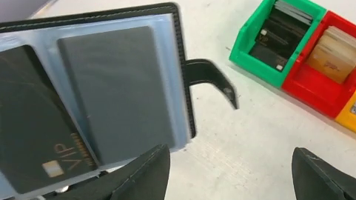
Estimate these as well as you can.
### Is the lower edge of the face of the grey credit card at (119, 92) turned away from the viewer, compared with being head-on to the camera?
yes

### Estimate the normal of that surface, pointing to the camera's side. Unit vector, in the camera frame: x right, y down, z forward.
[0.27, 0.29, -0.92]

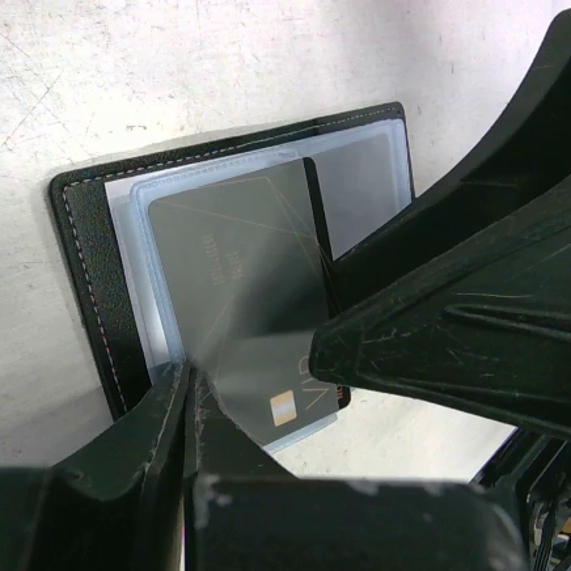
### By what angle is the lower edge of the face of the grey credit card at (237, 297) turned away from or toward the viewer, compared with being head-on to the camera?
away by 2 degrees

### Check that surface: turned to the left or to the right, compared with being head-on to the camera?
right

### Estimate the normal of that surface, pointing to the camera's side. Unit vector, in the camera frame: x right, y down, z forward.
[0.62, 0.01, -0.78]

